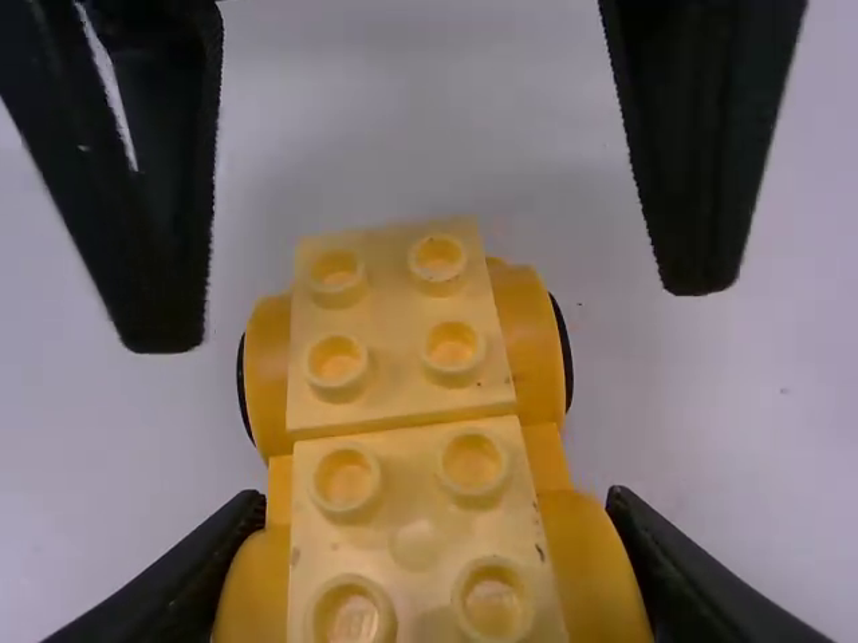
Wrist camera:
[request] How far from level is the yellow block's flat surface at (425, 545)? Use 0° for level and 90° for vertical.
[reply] 3°
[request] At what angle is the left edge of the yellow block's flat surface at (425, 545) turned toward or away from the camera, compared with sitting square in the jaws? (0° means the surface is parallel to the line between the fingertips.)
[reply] 4° away
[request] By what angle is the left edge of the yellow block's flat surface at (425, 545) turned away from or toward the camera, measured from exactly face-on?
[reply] 5° away
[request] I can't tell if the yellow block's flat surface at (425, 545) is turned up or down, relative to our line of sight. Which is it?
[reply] Up
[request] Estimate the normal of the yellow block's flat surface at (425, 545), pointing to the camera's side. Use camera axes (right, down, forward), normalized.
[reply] x=-0.08, y=-0.55, z=-0.83
